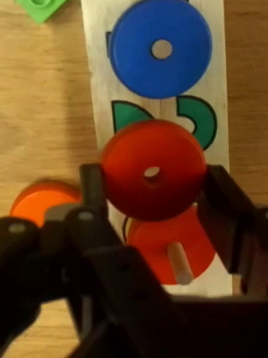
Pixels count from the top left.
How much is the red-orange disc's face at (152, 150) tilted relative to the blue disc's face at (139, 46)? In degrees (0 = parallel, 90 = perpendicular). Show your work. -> Normal (right, down, forward): [0.12, 0.20, -0.97]
Other normal: [0.10, 0.40, -0.91]
Result: 12 degrees
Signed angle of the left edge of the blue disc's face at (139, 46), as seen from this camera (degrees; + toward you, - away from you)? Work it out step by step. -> Normal (right, down, forward): [0.10, 0.40, -0.91]
Result: 7
